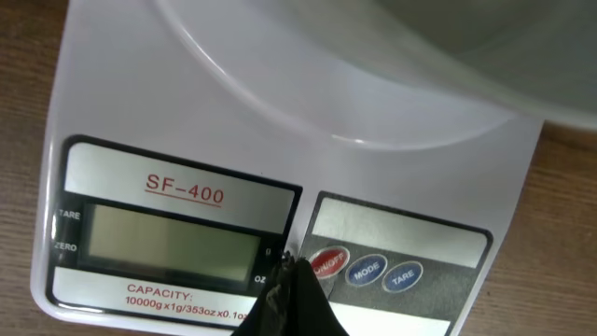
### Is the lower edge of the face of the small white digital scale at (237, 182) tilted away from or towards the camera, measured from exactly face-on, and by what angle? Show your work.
Normal (right, down, forward): x=0.13, y=0.25, z=-0.96
Result: away by 17°

